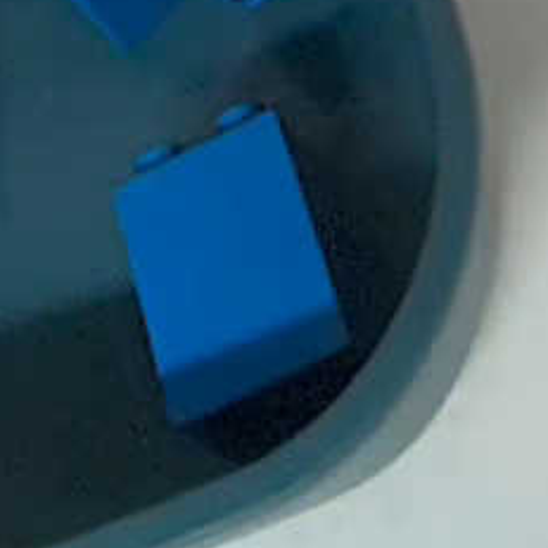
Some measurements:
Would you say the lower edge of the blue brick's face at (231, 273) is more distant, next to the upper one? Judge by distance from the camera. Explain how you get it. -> Normal (right, down, forward): x=-0.31, y=-0.21, z=-0.93
Result: no
